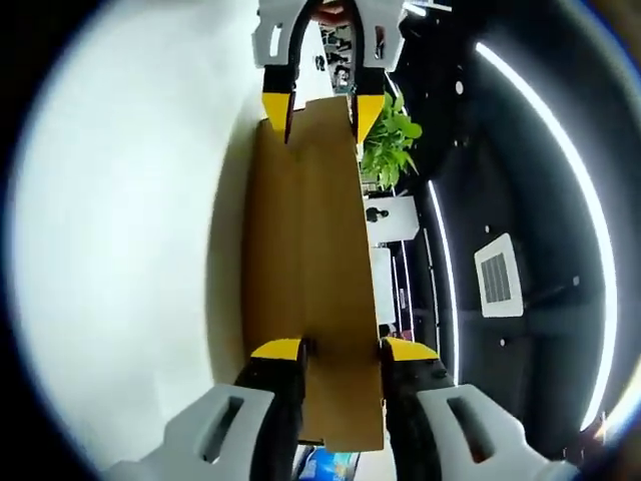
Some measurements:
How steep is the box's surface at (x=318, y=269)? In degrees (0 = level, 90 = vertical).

85°

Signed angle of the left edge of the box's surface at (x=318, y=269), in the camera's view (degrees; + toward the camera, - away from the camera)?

-19

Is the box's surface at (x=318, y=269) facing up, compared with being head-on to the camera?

yep

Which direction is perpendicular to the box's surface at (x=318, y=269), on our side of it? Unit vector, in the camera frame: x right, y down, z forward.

x=-0.31, y=-0.29, z=-0.90

